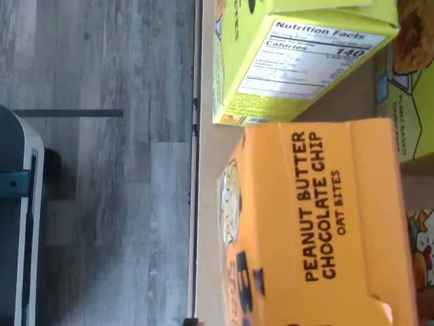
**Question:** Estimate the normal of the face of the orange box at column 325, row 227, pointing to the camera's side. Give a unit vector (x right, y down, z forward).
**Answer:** [0.04, -0.16, -0.99]

